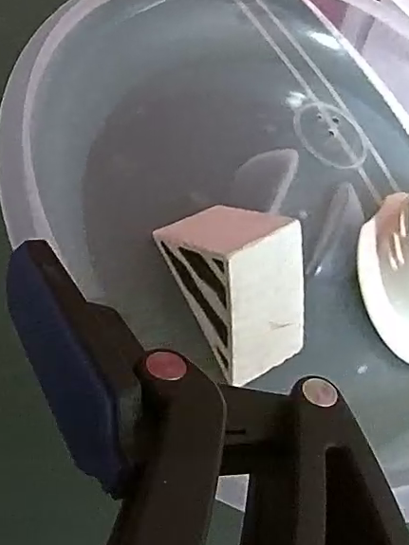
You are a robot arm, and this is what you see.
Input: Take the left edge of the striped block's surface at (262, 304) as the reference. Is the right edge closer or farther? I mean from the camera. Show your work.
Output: Normal (right, down, forward): x=0.54, y=0.20, z=-0.82
Result: Farther
